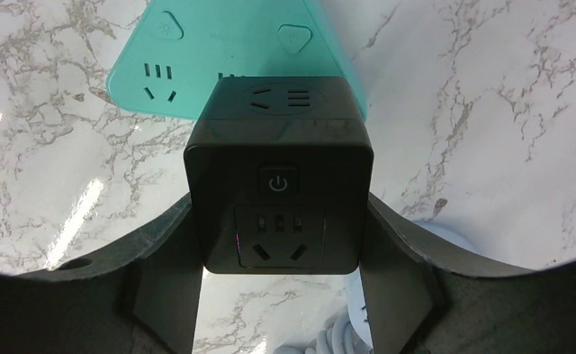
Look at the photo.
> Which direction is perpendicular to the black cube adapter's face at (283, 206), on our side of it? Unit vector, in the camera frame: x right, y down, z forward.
x=0.00, y=0.57, z=-0.82
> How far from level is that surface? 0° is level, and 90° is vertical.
11°
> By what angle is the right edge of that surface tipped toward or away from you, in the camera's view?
1° toward me
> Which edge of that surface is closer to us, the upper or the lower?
the upper edge
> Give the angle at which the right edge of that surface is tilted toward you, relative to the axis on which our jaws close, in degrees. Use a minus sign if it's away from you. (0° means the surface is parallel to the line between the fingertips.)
1
